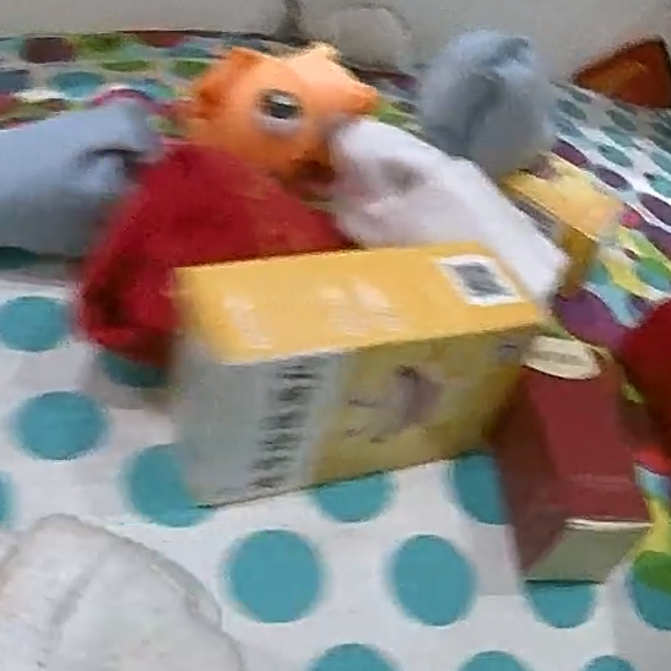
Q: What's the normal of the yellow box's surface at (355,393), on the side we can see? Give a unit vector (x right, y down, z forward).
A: (0.43, 0.66, -0.62)
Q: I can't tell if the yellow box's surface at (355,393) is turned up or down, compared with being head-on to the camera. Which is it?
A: down
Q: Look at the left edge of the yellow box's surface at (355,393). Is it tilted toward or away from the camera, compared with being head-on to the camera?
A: toward
